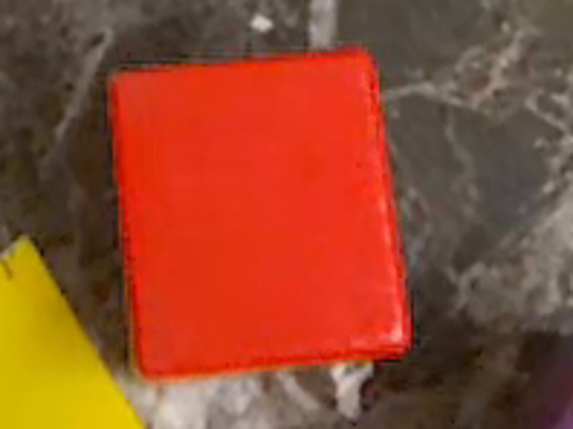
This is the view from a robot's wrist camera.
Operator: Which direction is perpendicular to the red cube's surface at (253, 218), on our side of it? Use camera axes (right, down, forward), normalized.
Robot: (0.07, -0.05, -1.00)
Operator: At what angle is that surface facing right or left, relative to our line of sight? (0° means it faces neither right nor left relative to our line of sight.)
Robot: right by 3 deg
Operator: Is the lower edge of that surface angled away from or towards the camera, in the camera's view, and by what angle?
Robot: towards by 3 deg
